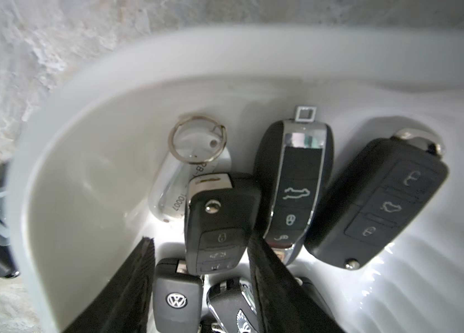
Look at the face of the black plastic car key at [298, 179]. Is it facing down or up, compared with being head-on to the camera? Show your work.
Normal (right, down, forward): (0.10, 0.29, -0.95)
Result: Down
